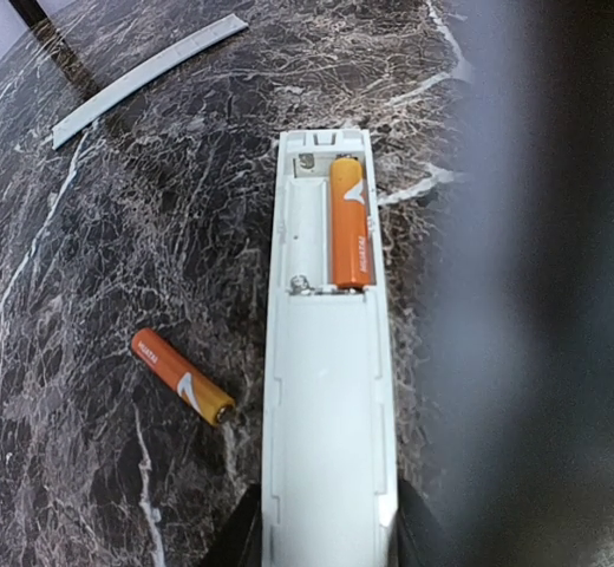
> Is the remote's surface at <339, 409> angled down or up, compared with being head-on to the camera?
Up
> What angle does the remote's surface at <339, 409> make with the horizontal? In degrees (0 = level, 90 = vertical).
10 degrees
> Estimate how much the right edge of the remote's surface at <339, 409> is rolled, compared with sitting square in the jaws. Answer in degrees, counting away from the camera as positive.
-2
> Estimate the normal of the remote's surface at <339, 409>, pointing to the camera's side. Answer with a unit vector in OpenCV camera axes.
x=-0.08, y=-0.45, z=-0.89
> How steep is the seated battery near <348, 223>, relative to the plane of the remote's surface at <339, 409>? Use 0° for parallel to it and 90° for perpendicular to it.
1 degree
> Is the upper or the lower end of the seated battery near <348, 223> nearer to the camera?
The lower end
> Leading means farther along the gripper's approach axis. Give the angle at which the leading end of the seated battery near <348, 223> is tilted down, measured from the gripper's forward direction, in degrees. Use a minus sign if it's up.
-38
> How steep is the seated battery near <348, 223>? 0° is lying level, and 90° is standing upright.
2 degrees
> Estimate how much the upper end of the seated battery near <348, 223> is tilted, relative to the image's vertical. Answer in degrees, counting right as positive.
-3
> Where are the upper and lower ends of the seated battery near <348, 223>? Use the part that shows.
<344, 157> and <352, 289>
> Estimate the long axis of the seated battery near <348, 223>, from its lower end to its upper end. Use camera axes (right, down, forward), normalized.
x=0.01, y=-0.88, z=0.47
